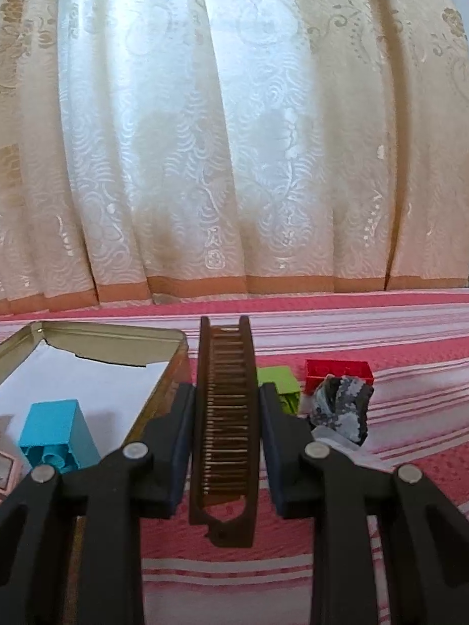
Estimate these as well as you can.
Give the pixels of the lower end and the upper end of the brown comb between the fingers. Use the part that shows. (x=223, y=548) and (x=229, y=316)
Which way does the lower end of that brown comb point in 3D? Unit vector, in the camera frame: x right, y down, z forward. (-0.01, 0.72, -0.70)
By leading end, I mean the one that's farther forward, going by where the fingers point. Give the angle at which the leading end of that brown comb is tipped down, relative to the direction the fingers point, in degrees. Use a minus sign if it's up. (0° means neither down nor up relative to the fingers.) -31
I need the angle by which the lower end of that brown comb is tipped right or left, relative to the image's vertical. Left by 1 deg.
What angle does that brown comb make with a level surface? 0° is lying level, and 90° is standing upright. 22 deg.
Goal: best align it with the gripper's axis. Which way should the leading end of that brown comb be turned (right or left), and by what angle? Turn it left by 2 deg.
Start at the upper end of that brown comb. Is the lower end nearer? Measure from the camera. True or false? True.
